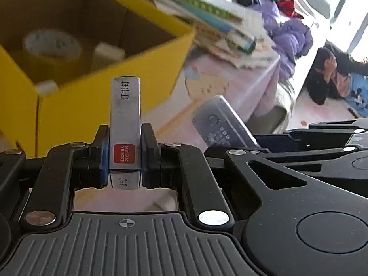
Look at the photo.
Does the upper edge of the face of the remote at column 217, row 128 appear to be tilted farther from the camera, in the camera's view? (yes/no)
No.

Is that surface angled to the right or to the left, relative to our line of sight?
Left.

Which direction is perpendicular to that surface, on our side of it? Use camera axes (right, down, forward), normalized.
x=-0.52, y=0.20, z=-0.83

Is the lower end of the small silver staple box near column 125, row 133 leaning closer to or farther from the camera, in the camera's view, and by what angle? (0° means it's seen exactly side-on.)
Closer by 37 degrees.

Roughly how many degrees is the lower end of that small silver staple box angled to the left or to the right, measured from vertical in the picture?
0 degrees.

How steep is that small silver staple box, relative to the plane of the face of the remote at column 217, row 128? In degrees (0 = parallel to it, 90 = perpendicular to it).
34 degrees.

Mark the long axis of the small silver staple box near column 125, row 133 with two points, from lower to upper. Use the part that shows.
column 125, row 189 and column 125, row 76

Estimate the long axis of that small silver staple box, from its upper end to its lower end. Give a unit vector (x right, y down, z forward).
x=0.13, y=0.83, z=-0.55

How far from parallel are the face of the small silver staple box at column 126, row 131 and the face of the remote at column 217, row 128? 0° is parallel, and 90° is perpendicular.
62 degrees.

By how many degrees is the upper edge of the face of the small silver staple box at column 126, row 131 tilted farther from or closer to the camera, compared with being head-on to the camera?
Farther by 36 degrees.

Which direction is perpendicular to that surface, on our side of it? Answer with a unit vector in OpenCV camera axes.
x=0.16, y=-0.57, z=-0.81

